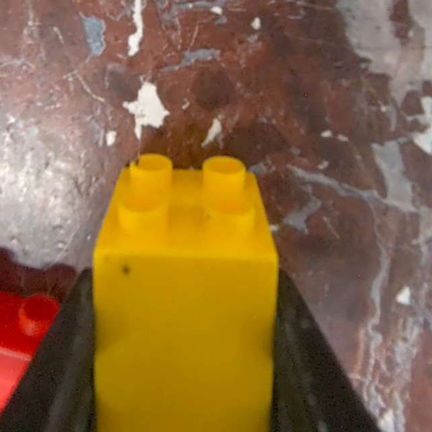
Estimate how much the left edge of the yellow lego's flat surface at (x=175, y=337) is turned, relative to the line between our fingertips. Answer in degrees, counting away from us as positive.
2
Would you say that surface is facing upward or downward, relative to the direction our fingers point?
upward
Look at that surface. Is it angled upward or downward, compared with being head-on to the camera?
downward
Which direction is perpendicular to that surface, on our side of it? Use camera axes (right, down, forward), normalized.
x=0.05, y=0.47, z=-0.88
